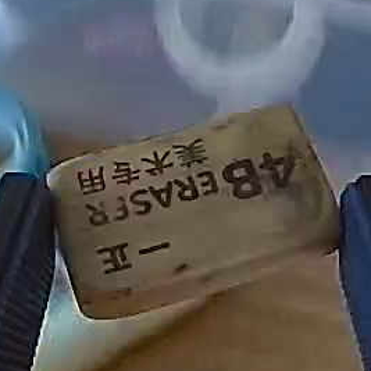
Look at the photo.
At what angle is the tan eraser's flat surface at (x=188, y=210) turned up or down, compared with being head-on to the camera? 22 degrees up
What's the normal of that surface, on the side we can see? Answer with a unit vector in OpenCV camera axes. x=-0.01, y=-0.41, z=-0.91
